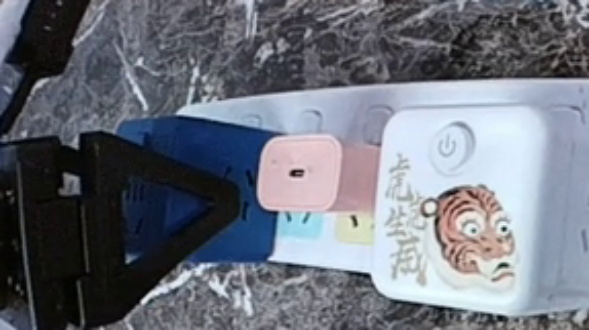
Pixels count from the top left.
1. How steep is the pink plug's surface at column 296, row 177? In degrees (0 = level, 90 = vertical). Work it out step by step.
Normal (right, down, forward): x=-0.71, y=-0.14, z=-0.70
Up: x=-0.74, y=-0.13, z=-0.66
Result: 3 degrees.
